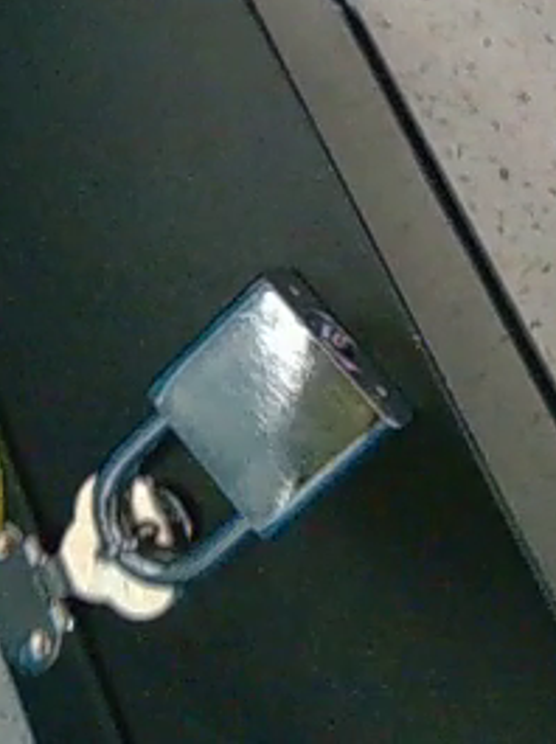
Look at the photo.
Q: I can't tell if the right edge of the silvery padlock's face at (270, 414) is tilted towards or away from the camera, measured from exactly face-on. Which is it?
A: towards
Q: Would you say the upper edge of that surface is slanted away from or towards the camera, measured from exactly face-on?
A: towards
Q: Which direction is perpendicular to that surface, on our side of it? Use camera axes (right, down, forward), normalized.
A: [-0.30, 0.11, -0.95]
